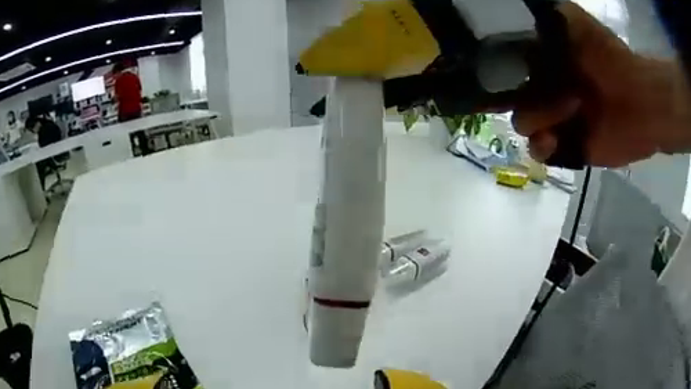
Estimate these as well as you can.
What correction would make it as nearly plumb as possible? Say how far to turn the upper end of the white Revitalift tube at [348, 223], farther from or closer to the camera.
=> turn it 22° closer to the camera
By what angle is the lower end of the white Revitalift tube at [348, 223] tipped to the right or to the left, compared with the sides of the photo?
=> 5° left
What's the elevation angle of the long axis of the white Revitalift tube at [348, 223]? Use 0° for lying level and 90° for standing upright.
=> 68°
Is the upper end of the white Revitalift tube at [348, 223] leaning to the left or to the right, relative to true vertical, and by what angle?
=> 0°
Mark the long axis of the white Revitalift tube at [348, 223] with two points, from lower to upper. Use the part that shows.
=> [329, 366] and [353, 78]
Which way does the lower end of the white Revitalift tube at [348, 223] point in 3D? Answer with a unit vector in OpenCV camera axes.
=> x=-0.07, y=1.00, z=0.00
